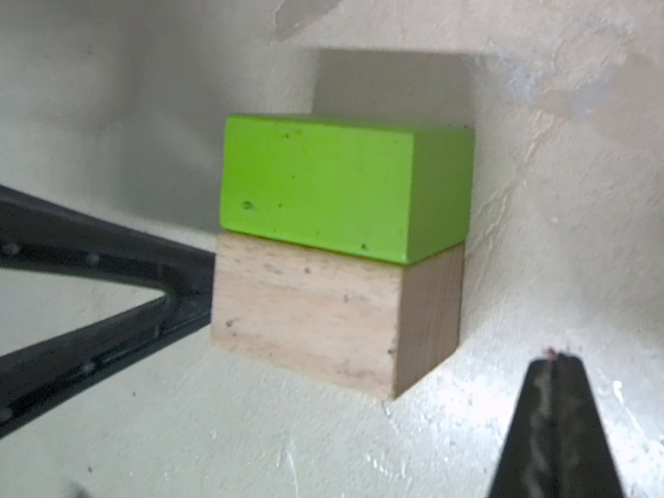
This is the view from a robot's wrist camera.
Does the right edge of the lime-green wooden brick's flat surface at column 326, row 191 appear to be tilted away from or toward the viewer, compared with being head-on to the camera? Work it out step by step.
Normal (right, down, forward): [-0.67, 0.17, -0.72]
Result: Toward the viewer
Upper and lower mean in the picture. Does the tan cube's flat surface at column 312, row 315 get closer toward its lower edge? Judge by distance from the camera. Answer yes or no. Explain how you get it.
Normal (right, down, forward): [-0.67, 0.17, -0.72]
Result: No
